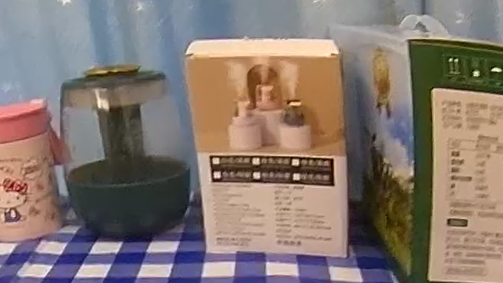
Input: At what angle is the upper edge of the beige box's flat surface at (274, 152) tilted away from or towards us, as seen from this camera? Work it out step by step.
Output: Normal (right, down, forward): x=-0.08, y=0.19, z=-0.98
Result: towards us by 12°
